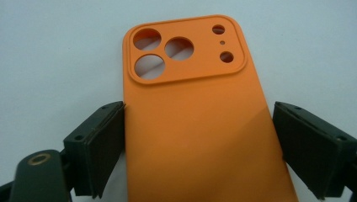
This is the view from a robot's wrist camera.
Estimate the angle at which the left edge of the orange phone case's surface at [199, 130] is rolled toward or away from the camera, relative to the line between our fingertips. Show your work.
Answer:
Normal (right, down, forward): (-0.02, -0.25, -0.97)
Line between the fingertips: (1.00, 0.00, 0.00)
Result: Away by 1°
